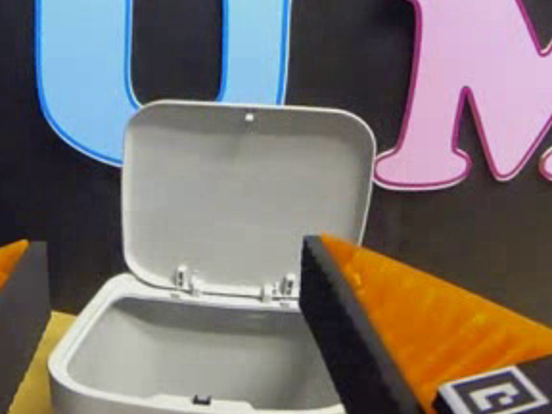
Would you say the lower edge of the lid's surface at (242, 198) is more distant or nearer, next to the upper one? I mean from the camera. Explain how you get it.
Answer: Normal (right, down, forward): [0.00, 0.50, -0.86]
Result: More distant
